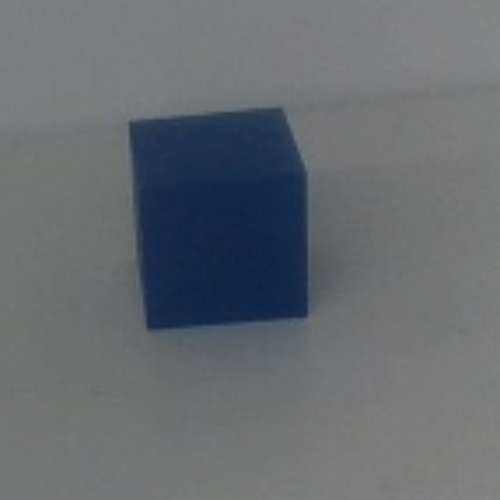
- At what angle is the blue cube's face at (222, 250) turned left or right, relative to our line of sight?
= right by 5 deg
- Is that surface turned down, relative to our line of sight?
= yes
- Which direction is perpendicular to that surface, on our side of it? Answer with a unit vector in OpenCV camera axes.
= [0.08, 0.60, -0.79]
